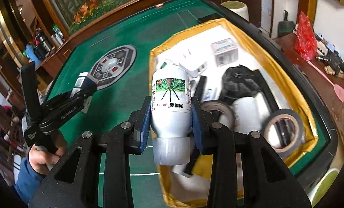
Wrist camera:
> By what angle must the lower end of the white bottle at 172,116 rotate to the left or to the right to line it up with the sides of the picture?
Turn it right by 2°.
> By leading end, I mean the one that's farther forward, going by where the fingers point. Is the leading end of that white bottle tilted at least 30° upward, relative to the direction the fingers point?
Yes.
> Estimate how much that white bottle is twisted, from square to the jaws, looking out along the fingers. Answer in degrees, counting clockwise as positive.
3
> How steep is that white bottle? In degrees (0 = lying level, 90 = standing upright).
18°.
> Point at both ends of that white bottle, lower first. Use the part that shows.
170,165 and 173,66
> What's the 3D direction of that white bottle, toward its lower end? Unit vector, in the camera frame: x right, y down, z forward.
(-0.03, 0.98, -0.19)
